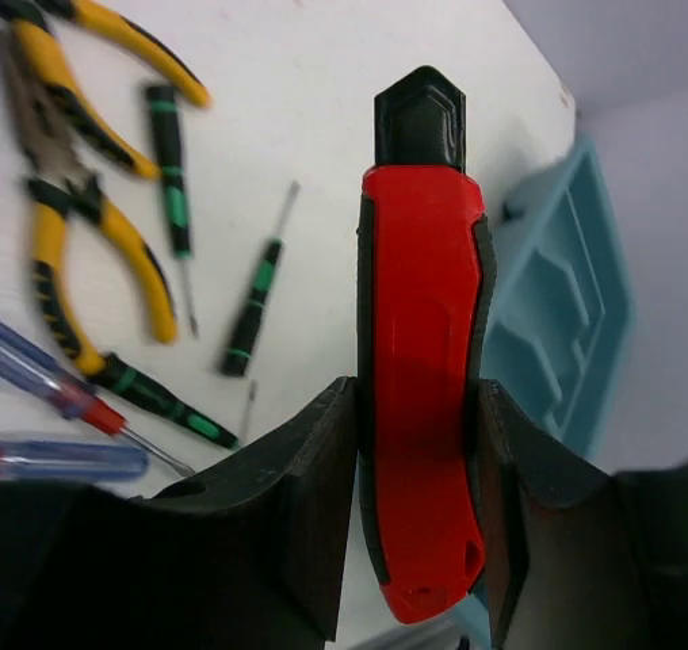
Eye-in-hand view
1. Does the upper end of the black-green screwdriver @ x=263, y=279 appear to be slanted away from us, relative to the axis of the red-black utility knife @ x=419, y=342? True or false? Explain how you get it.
Ends: upper x=296, y=181; lower x=230, y=376
Axis, lower to upper (right, down, forward): (0.22, -0.89, 0.40)
Other ends: upper x=416, y=67; lower x=424, y=621
Other axis, lower to upper: (-0.05, -0.97, -0.23)
Result: True
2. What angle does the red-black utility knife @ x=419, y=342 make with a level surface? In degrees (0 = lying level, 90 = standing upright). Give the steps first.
Ends: upper x=416, y=67; lower x=424, y=621
Axis, lower to upper (right, down, forward): (-0.05, -0.97, -0.23)
Up: (0.70, -0.02, -0.71)
Result: 8°
